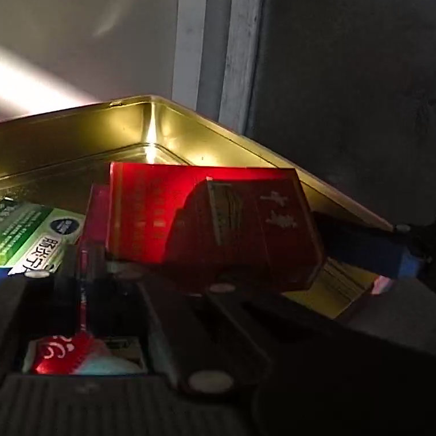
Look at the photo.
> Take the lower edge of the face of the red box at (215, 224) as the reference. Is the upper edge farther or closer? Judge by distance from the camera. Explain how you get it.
Normal (right, down, forward): [0.20, -0.62, -0.76]
Result: Farther.
